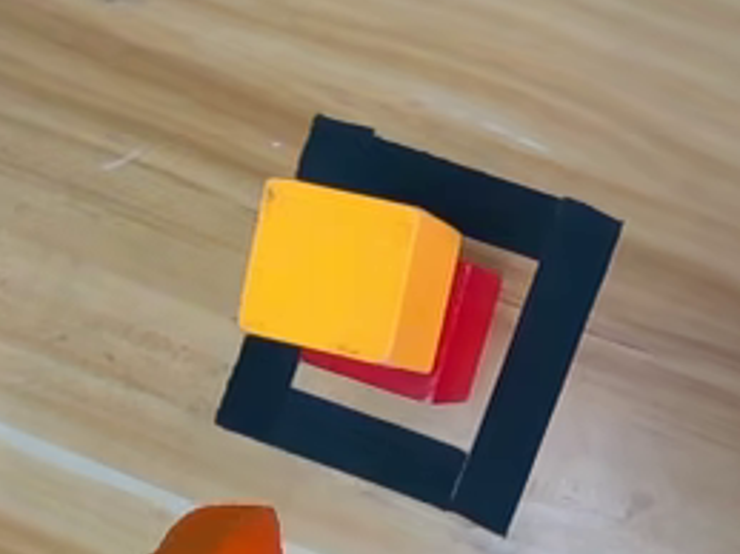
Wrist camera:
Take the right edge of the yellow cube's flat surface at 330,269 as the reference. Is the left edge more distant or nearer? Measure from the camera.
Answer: More distant.
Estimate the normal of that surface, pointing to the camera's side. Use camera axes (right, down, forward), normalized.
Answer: [-0.34, -0.09, -0.94]
